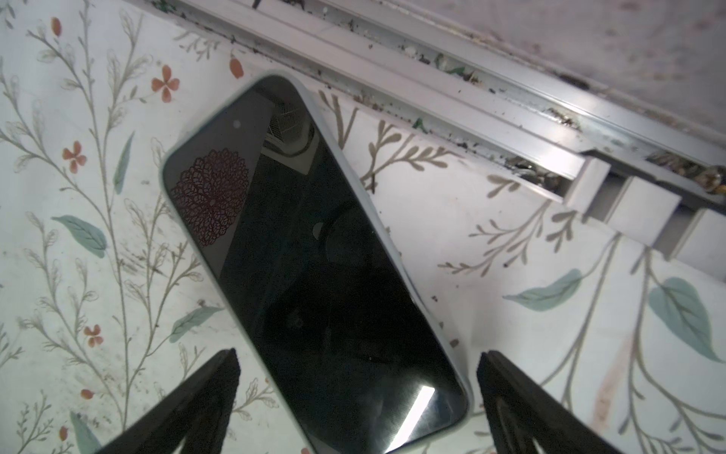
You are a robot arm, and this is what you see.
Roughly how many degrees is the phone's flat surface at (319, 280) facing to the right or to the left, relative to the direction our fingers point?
Left by 10 degrees.
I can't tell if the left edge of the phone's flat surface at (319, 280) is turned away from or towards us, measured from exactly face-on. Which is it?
Away.
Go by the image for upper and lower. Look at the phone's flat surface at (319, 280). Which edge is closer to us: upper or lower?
Upper.
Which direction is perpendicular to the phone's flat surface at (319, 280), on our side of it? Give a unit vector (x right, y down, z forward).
(-0.15, 0.13, -0.98)
